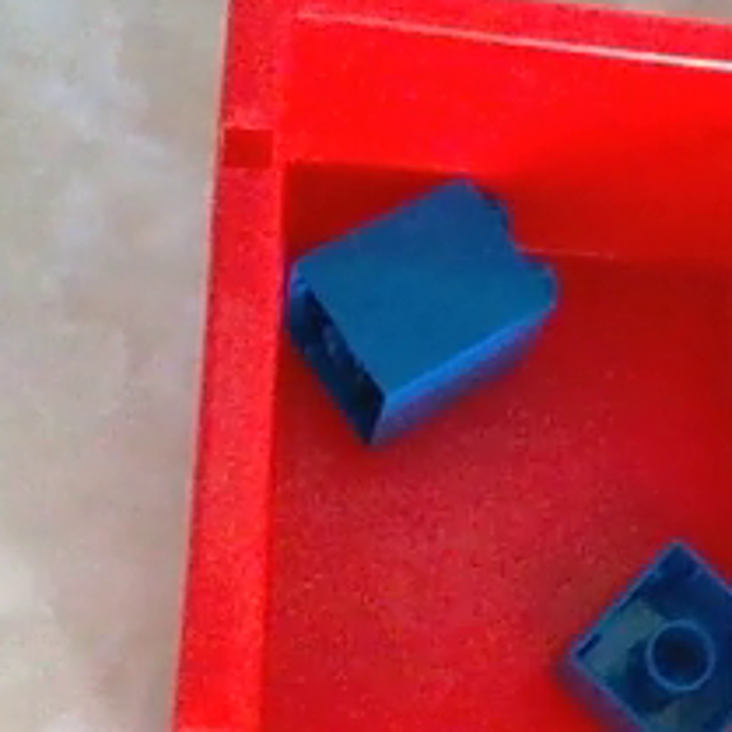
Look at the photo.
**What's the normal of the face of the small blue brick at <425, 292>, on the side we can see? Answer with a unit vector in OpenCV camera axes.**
(0.08, -0.34, -0.94)

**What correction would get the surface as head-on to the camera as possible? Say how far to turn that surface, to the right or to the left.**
Turn it left by 8°.

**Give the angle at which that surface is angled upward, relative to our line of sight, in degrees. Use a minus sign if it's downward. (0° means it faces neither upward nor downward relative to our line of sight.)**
23

